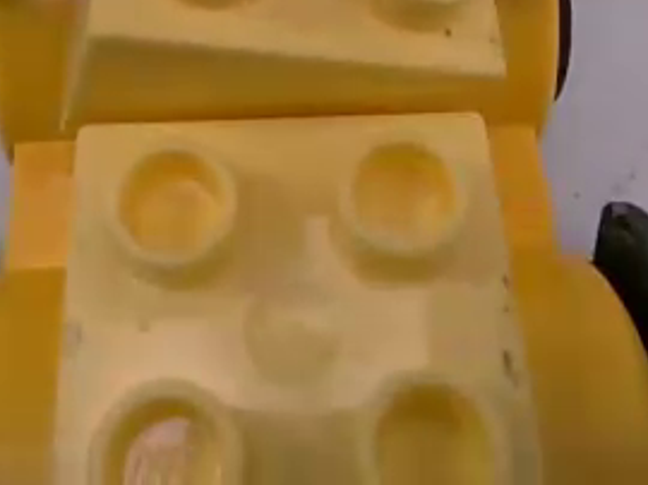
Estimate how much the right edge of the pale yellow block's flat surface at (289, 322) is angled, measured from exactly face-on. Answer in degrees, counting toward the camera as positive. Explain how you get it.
Normal (right, down, forward): (0.07, -0.28, -0.96)
Result: -2
